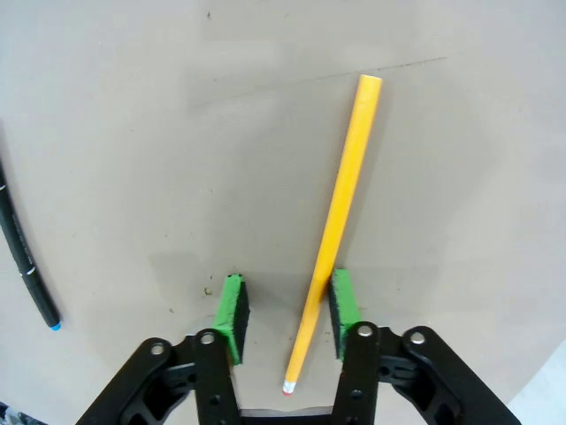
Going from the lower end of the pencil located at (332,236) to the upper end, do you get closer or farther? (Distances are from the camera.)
Closer
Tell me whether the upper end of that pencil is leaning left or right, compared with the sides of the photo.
Right
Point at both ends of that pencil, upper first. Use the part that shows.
(369,75) and (285,394)
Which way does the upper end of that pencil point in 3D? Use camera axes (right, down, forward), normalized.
(0.15, -0.88, -0.44)
